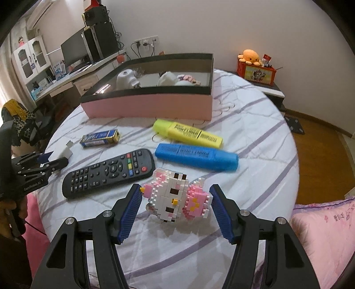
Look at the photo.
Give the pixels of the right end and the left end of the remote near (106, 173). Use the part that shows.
(154, 159) and (60, 187)
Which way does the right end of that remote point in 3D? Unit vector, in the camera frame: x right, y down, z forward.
[0.95, -0.28, 0.16]
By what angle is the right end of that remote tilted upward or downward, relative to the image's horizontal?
17 degrees upward.
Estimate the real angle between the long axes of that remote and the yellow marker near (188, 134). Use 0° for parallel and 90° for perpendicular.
45 degrees.
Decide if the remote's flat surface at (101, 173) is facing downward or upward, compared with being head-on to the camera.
Upward.
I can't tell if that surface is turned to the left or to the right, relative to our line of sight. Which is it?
To the left.
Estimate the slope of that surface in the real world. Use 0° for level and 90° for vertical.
2 degrees.
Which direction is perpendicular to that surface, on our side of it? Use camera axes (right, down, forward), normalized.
[-0.08, -0.67, -0.74]
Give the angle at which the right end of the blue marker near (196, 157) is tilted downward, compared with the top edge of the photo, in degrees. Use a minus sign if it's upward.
9
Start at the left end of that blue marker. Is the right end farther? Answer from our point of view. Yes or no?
No.
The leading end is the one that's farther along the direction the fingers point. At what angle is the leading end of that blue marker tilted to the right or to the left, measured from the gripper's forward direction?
69 degrees to the left.
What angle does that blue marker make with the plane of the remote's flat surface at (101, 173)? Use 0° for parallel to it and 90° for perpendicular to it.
4 degrees.
